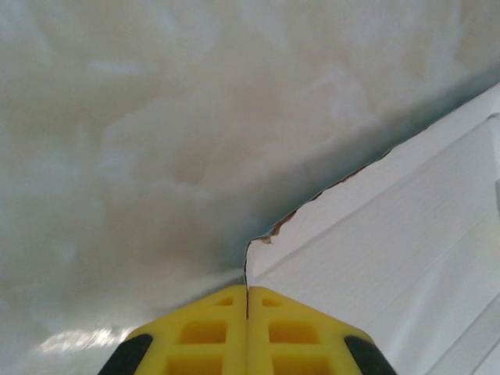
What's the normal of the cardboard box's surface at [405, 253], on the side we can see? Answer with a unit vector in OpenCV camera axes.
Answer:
[0.51, 0.16, -0.84]
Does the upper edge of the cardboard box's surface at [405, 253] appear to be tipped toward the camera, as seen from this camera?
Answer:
yes
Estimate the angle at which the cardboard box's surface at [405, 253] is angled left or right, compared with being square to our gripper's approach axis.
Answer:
right by 31°
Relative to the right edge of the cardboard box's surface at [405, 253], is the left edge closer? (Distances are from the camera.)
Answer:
yes
